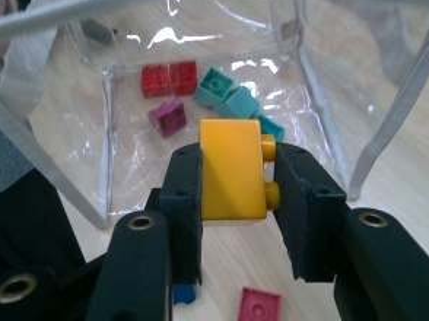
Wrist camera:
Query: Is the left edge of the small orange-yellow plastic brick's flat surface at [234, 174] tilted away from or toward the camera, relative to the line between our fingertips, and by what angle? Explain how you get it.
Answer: Normal (right, down, forward): (-0.04, -0.34, -0.94)
Line between the fingertips: (1.00, 0.00, 0.01)
Result: away by 3°
